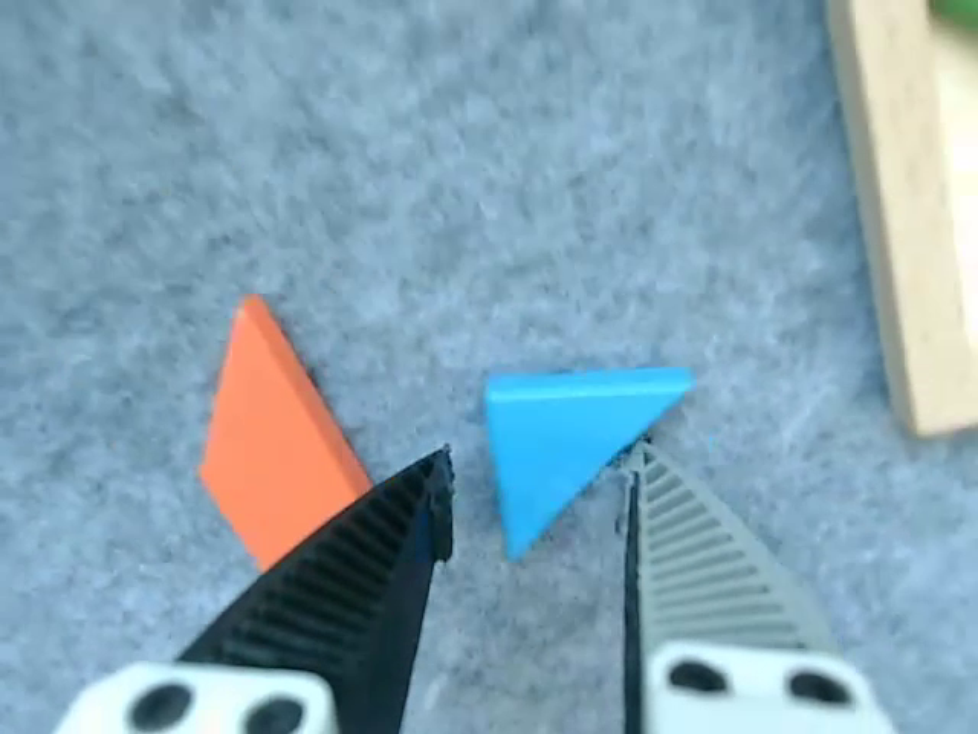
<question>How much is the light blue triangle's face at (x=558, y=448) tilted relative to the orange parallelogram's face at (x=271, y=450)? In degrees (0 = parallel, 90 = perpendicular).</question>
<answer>5°.</answer>
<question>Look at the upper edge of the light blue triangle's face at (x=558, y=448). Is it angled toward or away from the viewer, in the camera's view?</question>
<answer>Toward.</answer>
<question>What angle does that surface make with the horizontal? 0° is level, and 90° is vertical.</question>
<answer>4°.</answer>
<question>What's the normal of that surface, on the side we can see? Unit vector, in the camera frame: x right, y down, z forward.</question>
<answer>[-0.04, 0.40, -0.92]</answer>
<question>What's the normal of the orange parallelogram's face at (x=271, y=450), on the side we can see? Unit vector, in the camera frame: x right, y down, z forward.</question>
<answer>[-0.10, 0.35, -0.93]</answer>
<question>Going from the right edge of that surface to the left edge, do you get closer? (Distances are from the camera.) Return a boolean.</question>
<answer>False</answer>
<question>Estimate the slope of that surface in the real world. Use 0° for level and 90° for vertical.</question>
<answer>2°.</answer>
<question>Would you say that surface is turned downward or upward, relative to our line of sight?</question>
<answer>Down.</answer>
